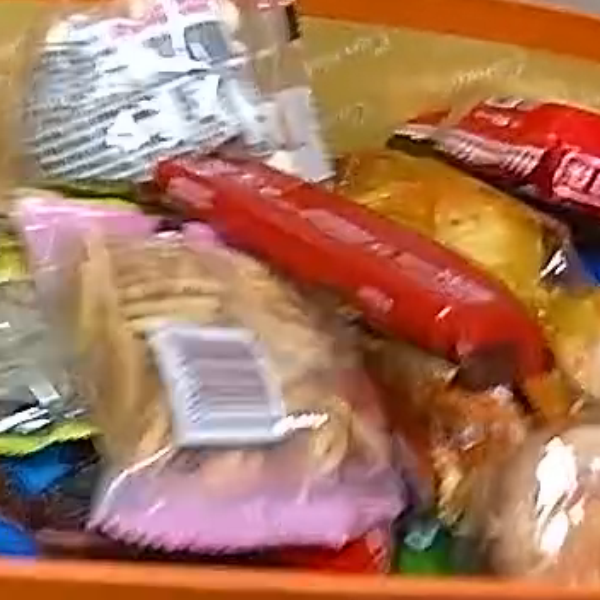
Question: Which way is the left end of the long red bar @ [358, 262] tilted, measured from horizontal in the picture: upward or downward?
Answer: Up.

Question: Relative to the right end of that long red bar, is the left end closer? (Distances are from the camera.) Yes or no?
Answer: No.

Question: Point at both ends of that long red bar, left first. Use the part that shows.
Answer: [161, 158] and [550, 374]

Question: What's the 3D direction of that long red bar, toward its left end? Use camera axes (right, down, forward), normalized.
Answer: [-0.69, -0.42, 0.59]

